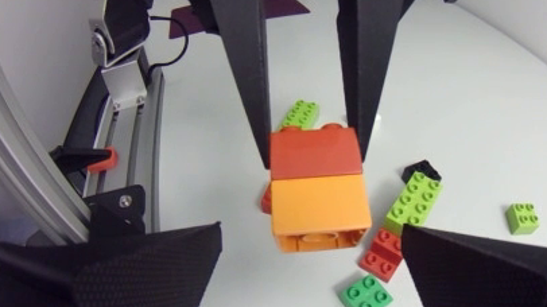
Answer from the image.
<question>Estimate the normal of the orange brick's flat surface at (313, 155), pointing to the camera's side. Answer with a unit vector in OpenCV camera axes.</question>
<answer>x=-0.10, y=-0.50, z=-0.86</answer>
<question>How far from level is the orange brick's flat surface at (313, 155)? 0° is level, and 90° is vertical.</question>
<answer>14 deg</answer>
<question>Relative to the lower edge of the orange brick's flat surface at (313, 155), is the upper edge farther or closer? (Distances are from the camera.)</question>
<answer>farther</answer>
